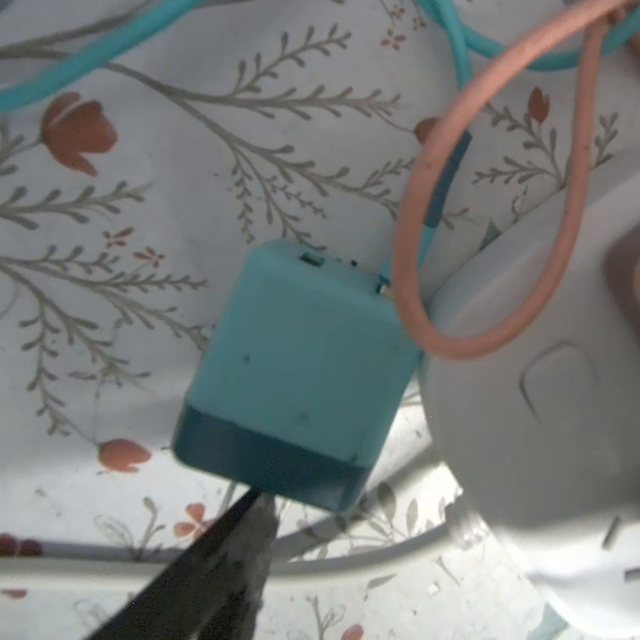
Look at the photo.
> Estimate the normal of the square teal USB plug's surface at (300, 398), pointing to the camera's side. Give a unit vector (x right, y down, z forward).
[-0.14, 0.26, -0.95]
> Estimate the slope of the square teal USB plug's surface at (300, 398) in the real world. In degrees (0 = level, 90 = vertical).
2°
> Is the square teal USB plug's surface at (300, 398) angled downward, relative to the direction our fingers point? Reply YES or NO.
NO
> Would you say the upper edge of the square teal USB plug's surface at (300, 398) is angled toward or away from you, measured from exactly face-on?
toward
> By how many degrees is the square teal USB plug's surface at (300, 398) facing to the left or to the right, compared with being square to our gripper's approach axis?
10° right
